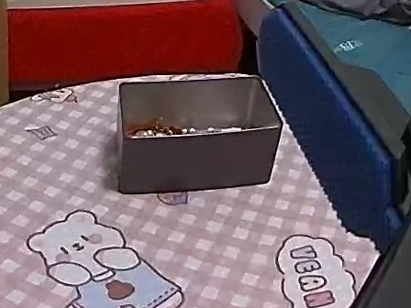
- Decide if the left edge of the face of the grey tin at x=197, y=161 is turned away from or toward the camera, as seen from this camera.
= Toward.
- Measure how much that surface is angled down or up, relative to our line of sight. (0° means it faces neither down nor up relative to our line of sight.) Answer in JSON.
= {"direction": "down", "degrees": 40}
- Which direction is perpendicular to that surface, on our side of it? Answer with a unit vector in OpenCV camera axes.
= x=0.19, y=0.62, z=-0.77
